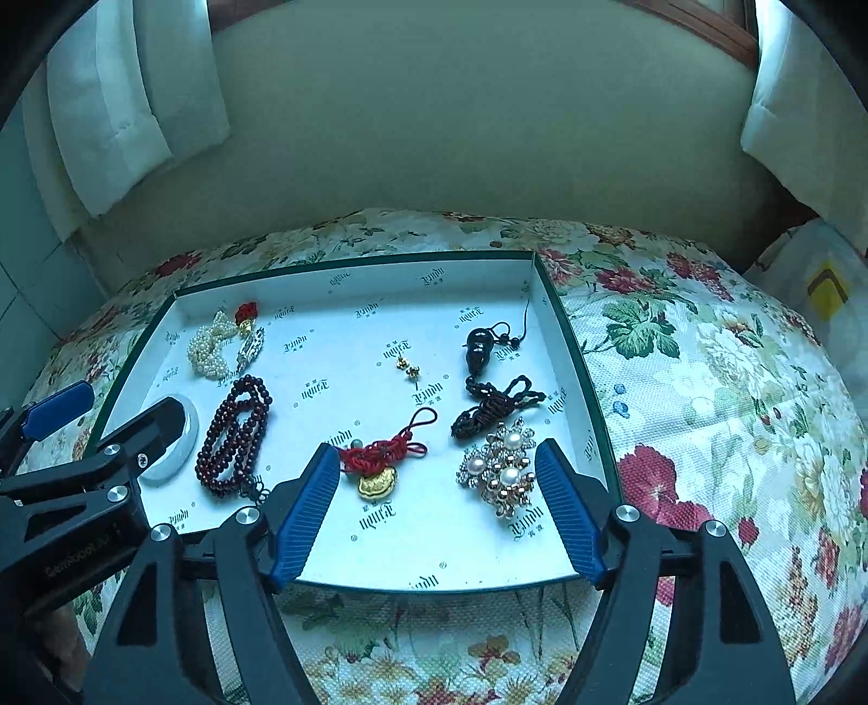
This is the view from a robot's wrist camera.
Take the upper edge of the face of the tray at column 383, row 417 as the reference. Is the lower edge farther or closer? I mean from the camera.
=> Closer
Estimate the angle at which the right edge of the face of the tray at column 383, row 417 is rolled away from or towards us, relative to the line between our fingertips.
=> Towards by 3°
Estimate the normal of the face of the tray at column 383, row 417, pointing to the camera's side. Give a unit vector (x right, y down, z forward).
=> [-0.06, -0.67, -0.74]
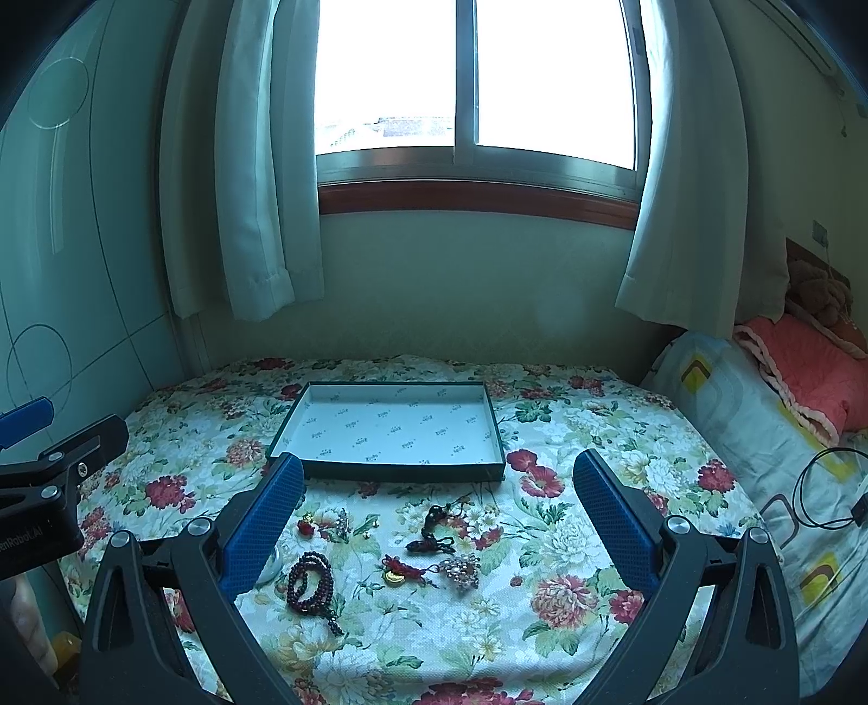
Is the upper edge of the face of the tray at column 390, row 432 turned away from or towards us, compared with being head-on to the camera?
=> Away
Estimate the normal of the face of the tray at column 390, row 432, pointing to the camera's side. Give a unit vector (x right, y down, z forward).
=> [0.00, -0.90, -0.44]
